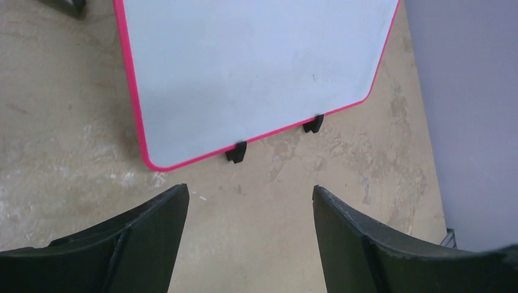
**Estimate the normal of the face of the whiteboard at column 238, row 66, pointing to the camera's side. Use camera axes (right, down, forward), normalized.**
x=0.64, y=0.45, z=-0.62

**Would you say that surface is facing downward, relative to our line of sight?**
yep

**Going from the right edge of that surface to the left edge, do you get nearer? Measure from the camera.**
yep

